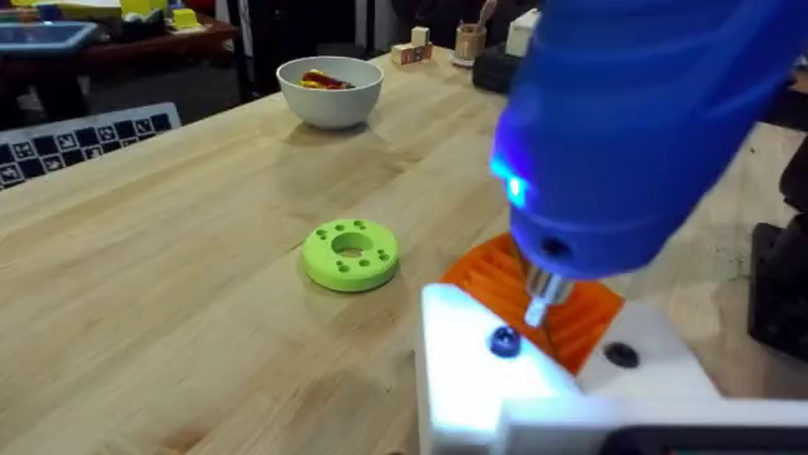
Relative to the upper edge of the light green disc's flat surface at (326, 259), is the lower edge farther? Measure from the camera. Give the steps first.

Normal (right, down, forward): x=0.06, y=-0.80, z=-0.60
Result: nope

